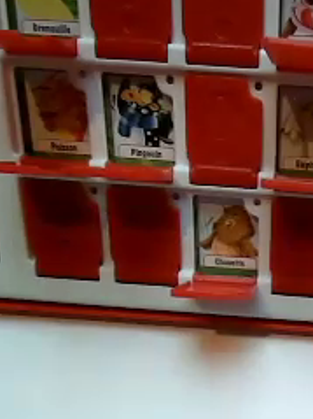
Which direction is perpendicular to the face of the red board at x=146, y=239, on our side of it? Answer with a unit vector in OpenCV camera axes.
x=-0.26, y=0.16, z=-0.95
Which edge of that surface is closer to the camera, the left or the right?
Right.
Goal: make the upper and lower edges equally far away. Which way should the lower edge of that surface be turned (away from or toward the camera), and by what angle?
Turn it toward the camera by 12°.
